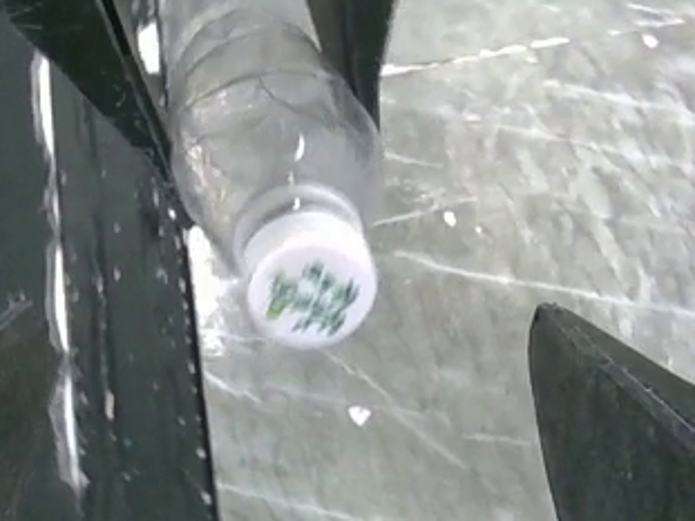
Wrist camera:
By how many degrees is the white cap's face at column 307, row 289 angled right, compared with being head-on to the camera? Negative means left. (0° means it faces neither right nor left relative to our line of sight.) 8
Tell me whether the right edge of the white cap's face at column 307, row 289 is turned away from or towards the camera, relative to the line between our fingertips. Away
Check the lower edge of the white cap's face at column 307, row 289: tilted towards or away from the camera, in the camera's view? Away
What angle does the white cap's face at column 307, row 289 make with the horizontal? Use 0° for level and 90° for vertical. 42 deg
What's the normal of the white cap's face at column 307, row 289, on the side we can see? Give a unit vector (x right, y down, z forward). x=0.17, y=0.46, z=-0.87
